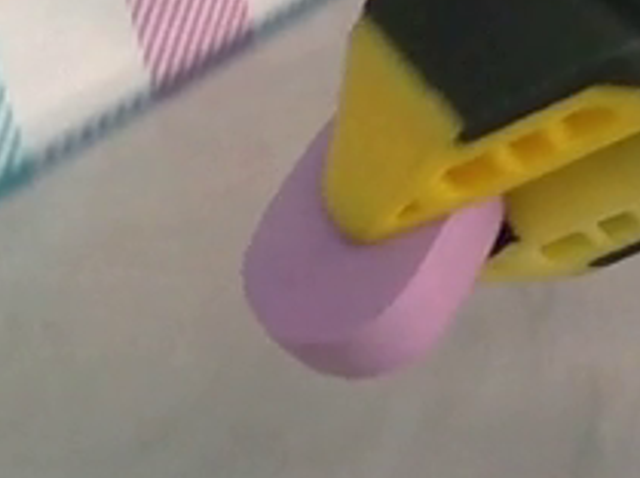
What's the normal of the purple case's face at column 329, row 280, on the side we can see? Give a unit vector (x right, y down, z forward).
x=-0.50, y=-0.52, z=-0.69
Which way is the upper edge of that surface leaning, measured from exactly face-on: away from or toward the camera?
away from the camera
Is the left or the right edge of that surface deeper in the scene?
the left edge
